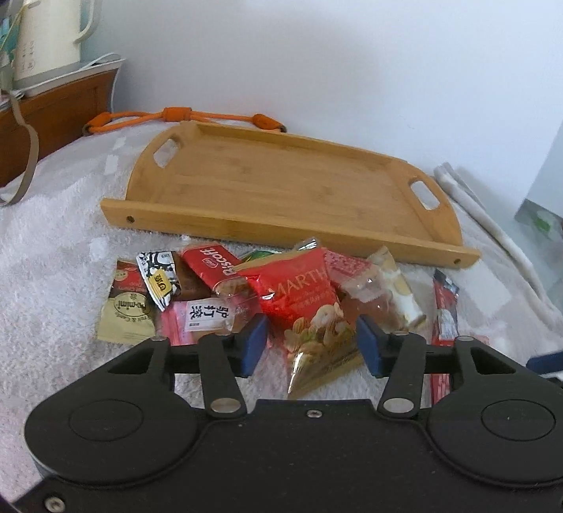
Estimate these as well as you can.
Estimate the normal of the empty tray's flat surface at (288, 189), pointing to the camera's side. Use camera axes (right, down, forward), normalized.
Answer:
[0.17, -0.74, -0.65]
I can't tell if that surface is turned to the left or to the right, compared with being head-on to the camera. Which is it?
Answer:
Right.
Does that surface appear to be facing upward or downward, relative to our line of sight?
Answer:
Up.
